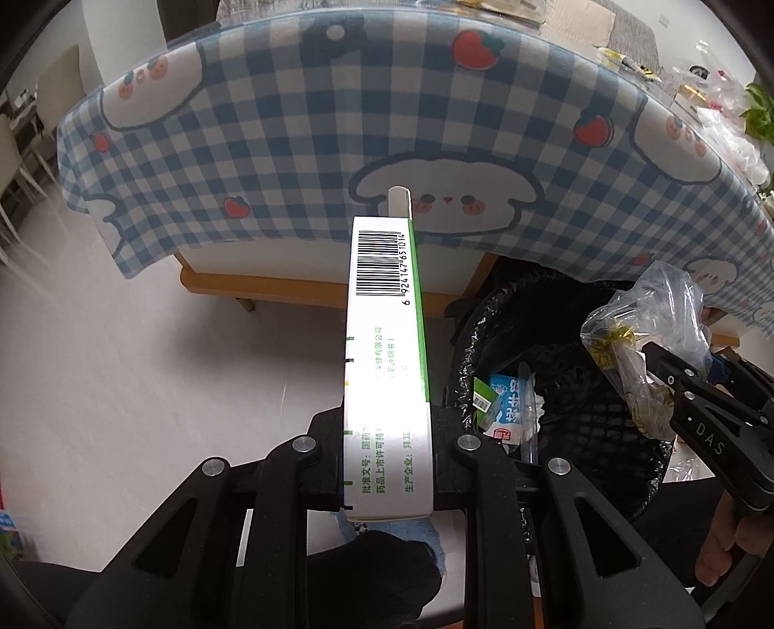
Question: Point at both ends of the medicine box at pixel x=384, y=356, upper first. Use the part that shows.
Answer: x=379, y=187 and x=390, y=523

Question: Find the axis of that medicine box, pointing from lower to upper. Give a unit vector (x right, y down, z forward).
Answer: x=-0.03, y=-0.87, z=0.48

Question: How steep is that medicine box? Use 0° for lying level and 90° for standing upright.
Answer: 6 degrees

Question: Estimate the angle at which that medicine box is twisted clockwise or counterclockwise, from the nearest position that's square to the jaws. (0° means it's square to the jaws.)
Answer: Counterclockwise by 2 degrees

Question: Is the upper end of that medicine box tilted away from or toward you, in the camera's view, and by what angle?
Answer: Away from me by 30 degrees

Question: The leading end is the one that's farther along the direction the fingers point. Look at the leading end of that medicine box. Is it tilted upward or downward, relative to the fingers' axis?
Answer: Upward

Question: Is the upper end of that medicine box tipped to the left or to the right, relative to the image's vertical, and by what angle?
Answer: To the left by 2 degrees

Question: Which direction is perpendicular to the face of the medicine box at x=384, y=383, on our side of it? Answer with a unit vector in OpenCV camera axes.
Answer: x=0.06, y=-0.48, z=-0.87

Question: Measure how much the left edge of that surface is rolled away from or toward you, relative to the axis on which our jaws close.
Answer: Toward me by 2 degrees

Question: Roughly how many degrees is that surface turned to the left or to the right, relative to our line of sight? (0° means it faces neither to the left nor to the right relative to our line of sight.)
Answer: To the right by 3 degrees

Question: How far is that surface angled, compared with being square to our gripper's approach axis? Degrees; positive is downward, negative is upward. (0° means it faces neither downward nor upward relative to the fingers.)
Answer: -44

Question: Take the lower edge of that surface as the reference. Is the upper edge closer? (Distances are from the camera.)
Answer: No

